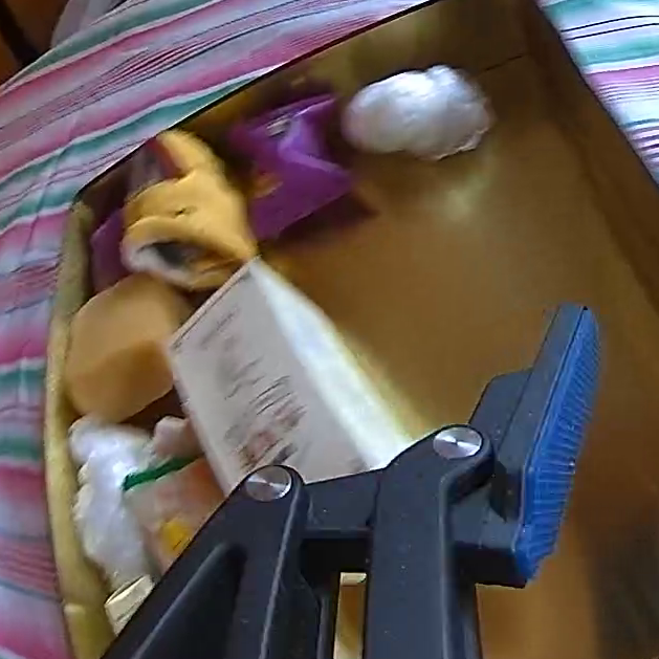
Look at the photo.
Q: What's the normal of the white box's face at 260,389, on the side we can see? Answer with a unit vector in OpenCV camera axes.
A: x=-0.52, y=-0.35, z=-0.78
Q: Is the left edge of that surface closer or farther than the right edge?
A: farther
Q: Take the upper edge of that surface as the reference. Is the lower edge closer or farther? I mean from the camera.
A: closer
